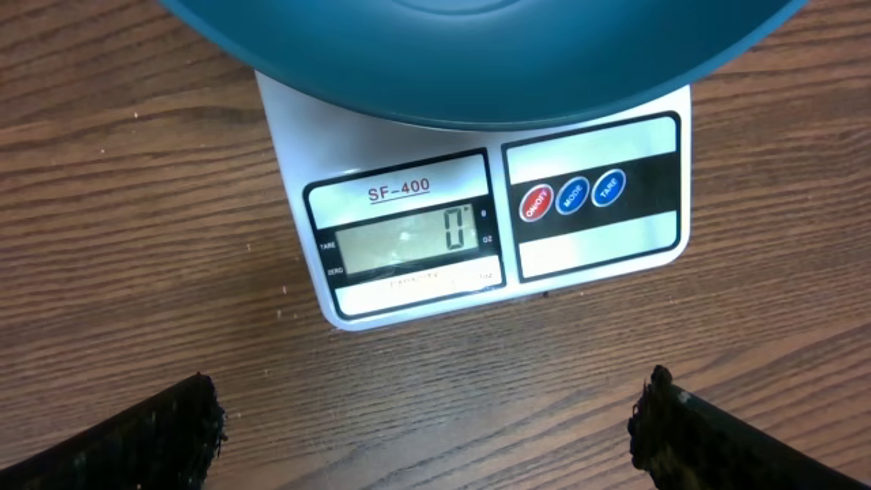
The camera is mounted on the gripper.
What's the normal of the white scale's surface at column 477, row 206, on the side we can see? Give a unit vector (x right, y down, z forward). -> x=0.10, y=0.31, z=-0.95
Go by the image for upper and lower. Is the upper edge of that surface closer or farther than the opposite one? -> Closer
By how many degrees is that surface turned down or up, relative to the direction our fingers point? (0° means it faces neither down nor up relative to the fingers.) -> Up by 8°
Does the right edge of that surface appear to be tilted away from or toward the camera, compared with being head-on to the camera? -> Away from the camera
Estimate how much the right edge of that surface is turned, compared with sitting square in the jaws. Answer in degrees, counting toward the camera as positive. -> -6
